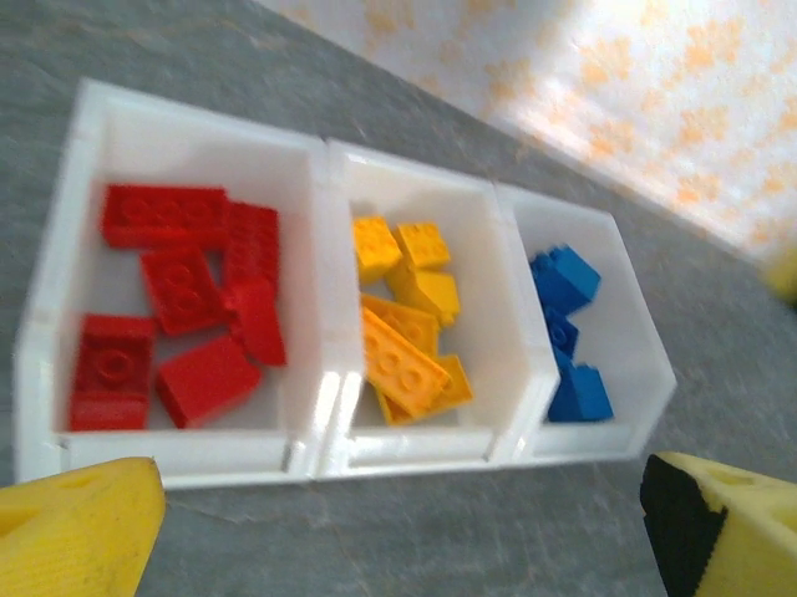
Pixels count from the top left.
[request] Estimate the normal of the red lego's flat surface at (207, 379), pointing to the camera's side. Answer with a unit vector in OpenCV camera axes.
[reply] x=0.50, y=-0.37, z=-0.78
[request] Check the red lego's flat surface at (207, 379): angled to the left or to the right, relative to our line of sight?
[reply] right
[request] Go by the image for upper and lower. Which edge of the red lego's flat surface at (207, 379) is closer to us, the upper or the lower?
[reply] lower
